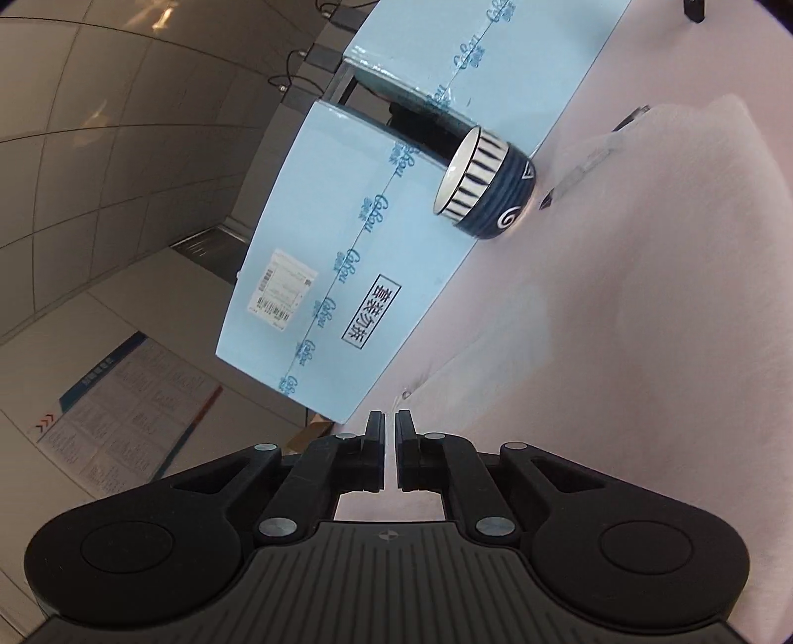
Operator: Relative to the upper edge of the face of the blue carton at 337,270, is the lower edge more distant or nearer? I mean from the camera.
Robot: More distant
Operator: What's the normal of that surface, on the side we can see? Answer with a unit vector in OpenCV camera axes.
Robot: (-0.11, 0.49, -0.87)
